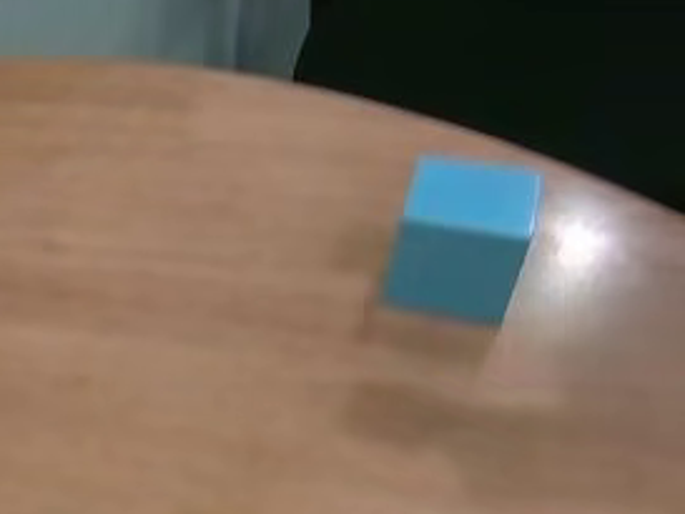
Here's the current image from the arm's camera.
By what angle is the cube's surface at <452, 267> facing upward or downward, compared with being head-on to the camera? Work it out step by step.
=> Normal (right, down, forward): (-0.16, 0.62, -0.77)
Result: Downward by 39°.
